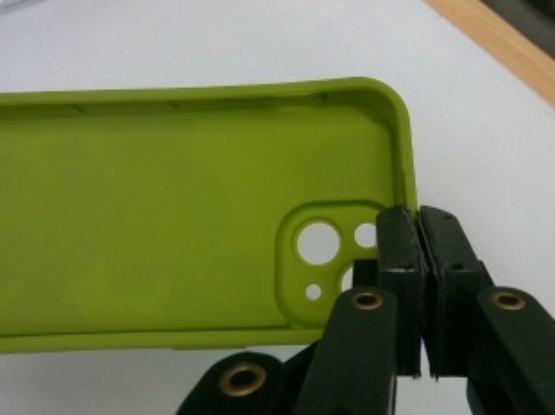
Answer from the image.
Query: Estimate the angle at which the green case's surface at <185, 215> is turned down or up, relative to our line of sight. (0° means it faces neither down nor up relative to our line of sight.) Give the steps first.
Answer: Normal (right, down, forward): [-0.23, -0.20, -0.95]
Result: up by 11 degrees
